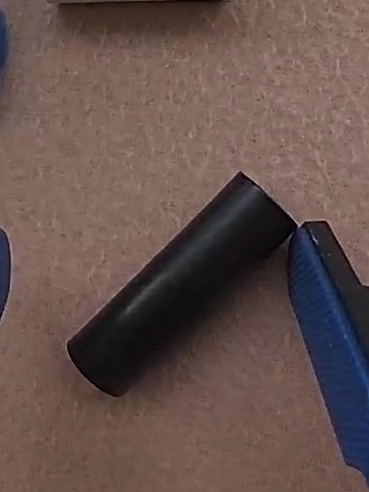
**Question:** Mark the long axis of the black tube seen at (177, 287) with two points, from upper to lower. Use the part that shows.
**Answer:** (267, 194) and (84, 376)

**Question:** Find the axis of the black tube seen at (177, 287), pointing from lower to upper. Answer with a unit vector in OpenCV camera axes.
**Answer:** (0.69, -0.72, -0.08)

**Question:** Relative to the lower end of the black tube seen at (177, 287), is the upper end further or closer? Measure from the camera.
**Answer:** closer

